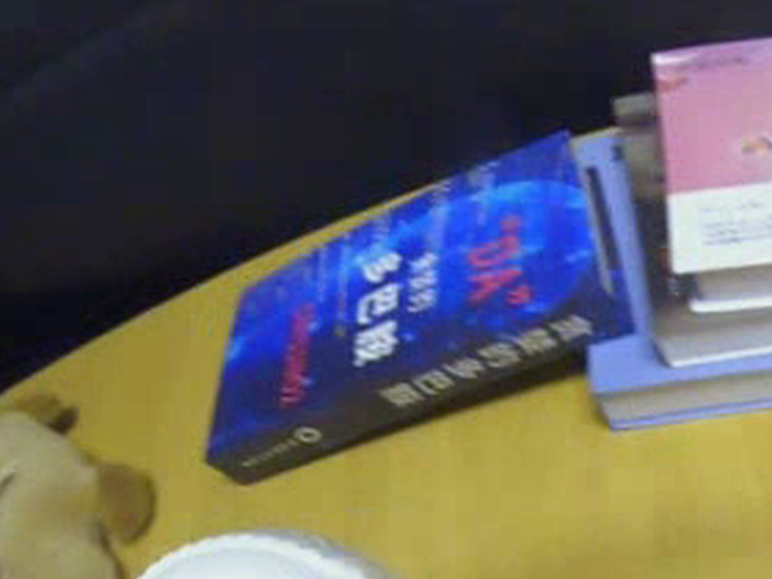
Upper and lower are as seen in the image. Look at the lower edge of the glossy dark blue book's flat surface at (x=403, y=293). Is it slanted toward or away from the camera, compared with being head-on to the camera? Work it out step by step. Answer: Normal (right, down, forward): [-0.62, -0.60, -0.50]
Result: toward the camera
